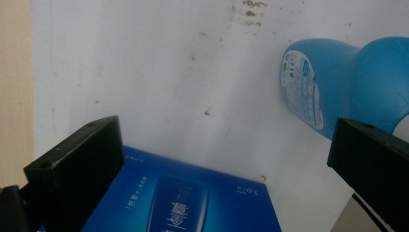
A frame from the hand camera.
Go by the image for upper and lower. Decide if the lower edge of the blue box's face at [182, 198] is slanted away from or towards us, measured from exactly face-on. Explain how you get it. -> Normal (right, down, forward): (0.28, -0.90, -0.32)
Result: towards us
